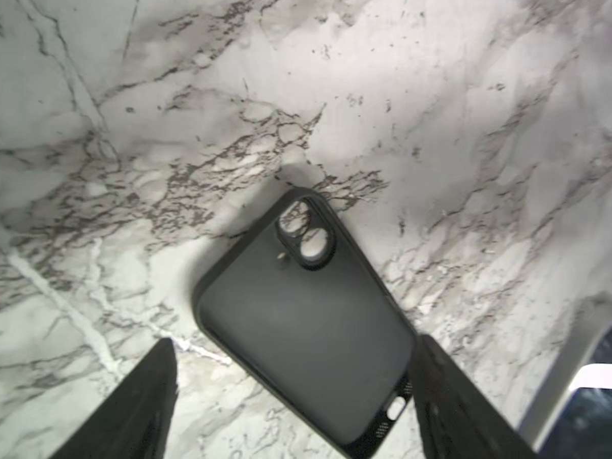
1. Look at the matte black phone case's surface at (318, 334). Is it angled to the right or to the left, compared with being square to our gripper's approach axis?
Right.
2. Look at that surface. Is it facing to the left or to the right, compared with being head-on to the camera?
Right.
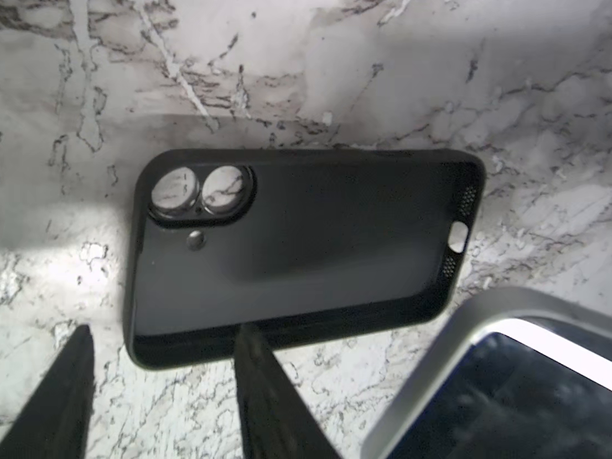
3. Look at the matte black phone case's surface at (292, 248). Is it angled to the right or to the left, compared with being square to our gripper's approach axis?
Right.
